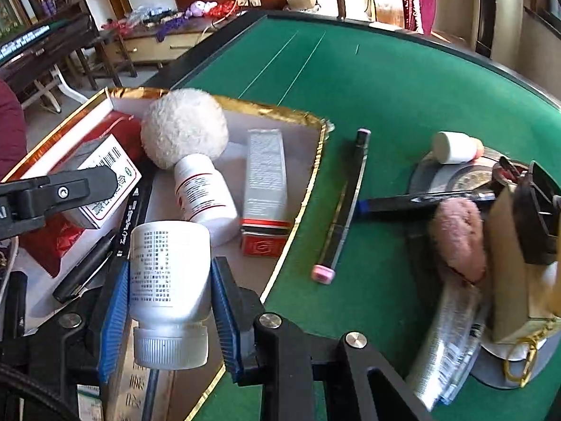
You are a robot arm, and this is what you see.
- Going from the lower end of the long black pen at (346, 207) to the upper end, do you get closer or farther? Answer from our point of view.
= Farther
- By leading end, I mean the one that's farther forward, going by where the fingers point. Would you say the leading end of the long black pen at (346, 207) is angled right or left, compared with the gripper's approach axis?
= Right
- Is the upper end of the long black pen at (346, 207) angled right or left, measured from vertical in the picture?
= Right
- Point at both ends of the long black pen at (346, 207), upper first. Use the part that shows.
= (364, 128) and (319, 283)
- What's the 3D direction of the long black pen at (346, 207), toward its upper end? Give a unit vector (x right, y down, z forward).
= [0.37, -0.74, 0.56]
